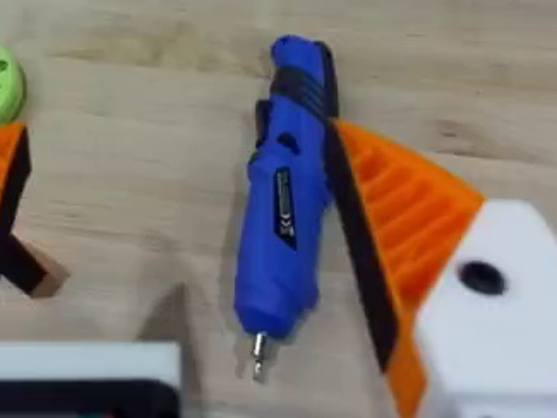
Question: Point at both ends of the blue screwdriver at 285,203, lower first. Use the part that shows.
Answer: 262,381 and 307,37

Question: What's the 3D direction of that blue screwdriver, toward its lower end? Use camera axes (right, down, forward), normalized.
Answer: [-0.14, 0.92, -0.36]

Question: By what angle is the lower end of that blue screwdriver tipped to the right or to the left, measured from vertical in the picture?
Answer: 8 deg left

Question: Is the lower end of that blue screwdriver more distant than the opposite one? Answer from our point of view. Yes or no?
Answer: No

